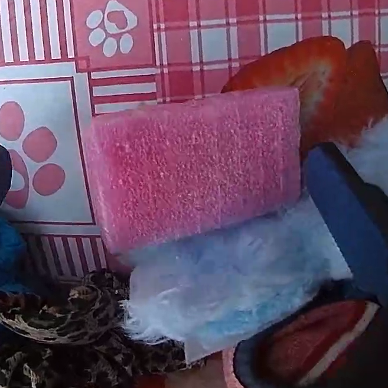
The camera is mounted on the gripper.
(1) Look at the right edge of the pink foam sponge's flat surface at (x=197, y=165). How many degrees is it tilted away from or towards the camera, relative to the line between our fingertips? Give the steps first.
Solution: Normal (right, down, forward): x=0.12, y=0.39, z=-0.91
Line between the fingertips: x=0.99, y=-0.02, z=0.11
Result: 1 degree away from the camera.
